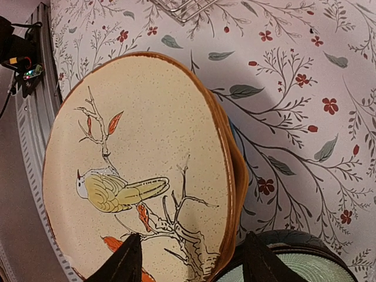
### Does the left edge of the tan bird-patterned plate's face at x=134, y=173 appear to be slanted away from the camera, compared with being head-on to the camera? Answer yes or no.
yes

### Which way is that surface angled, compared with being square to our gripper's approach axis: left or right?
left

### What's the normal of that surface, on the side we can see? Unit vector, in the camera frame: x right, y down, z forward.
x=-0.41, y=-0.14, z=-0.90

